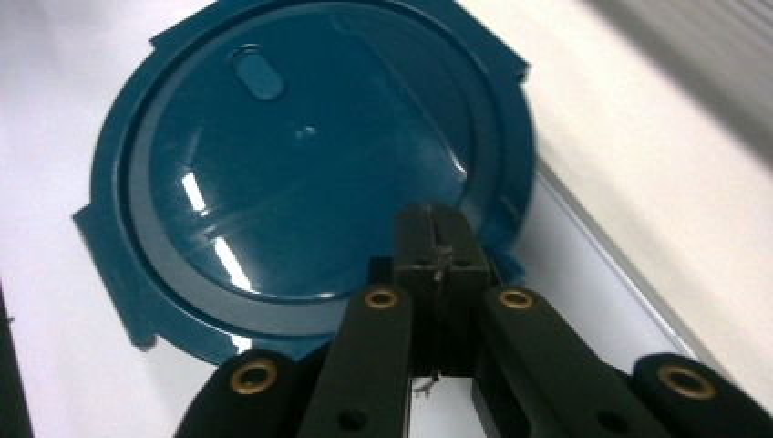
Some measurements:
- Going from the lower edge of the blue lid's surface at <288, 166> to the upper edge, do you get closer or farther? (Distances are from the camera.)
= Farther
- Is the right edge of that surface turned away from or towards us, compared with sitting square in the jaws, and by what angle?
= Towards by 4 degrees
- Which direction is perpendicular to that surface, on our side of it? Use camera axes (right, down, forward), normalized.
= (-0.05, -0.27, -0.96)
